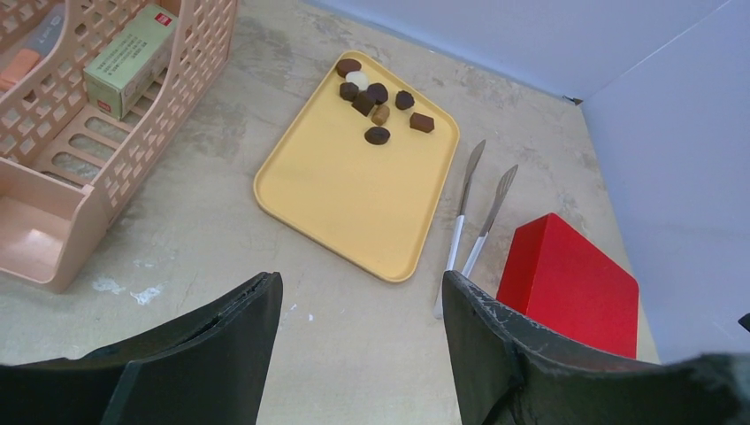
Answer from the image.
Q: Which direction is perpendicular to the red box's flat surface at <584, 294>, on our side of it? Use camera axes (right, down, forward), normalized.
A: x=0.42, y=-0.36, z=-0.83
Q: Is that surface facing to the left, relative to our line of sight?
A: no
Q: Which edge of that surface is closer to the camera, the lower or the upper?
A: lower
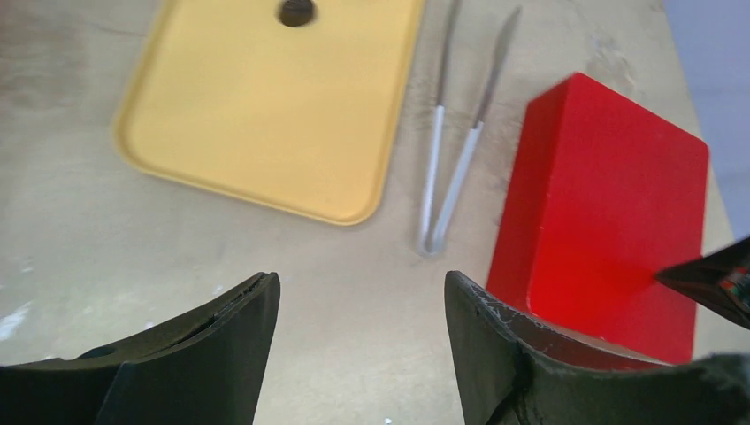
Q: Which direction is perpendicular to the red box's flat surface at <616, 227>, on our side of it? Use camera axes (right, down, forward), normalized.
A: x=0.28, y=-0.16, z=-0.95
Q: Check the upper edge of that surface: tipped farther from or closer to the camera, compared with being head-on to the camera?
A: farther
